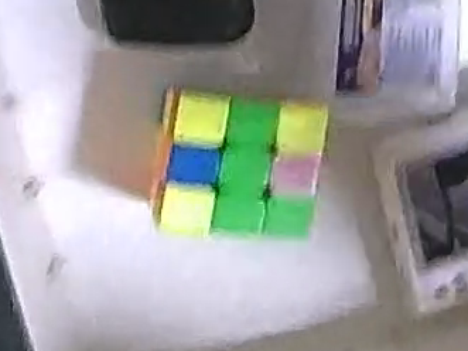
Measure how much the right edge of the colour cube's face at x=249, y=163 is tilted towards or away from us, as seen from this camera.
11° away from us

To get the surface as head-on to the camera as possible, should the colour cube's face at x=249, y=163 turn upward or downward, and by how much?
turn it 8° upward

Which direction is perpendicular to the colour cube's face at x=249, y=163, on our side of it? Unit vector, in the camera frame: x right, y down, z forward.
x=0.18, y=0.16, z=-0.97

